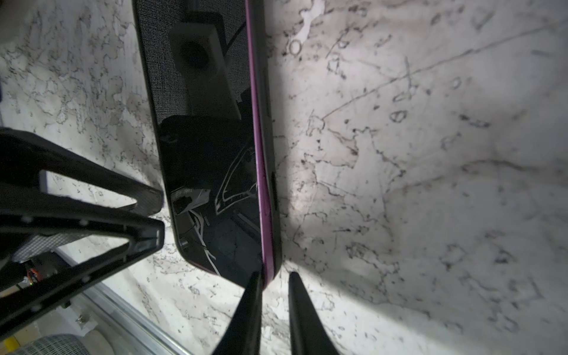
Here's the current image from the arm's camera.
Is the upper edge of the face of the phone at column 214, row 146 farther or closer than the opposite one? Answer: Closer.
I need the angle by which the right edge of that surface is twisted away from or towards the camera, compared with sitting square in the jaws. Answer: 22 degrees towards.
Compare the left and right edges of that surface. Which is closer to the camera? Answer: Right.
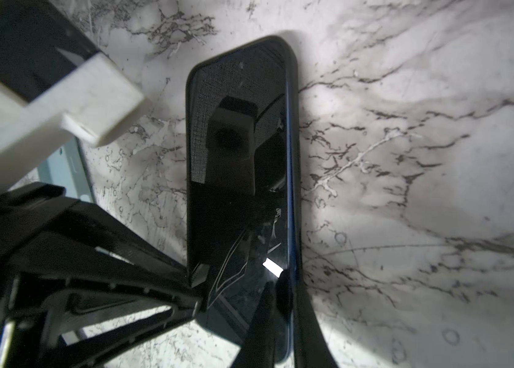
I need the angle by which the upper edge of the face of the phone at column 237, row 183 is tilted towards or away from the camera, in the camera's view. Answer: 4 degrees towards.
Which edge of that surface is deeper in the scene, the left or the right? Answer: Left.
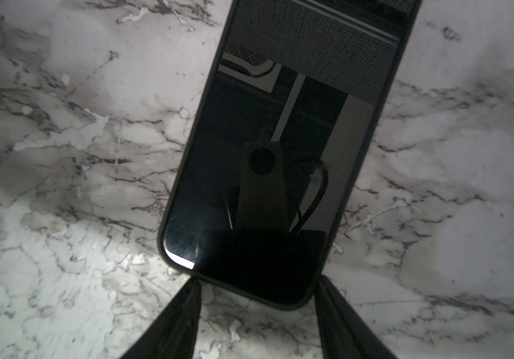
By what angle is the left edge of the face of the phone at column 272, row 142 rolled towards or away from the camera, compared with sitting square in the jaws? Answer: 2 degrees away.
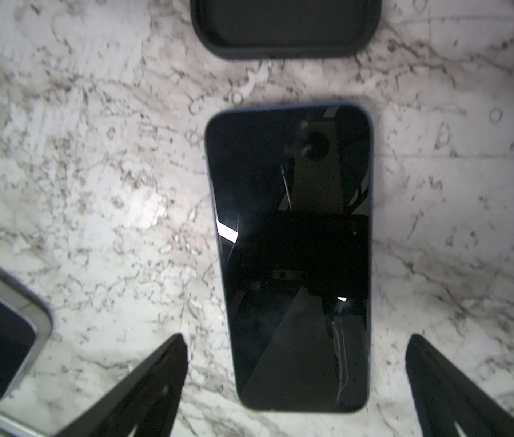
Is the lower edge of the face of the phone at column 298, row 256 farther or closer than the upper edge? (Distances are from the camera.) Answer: Farther.
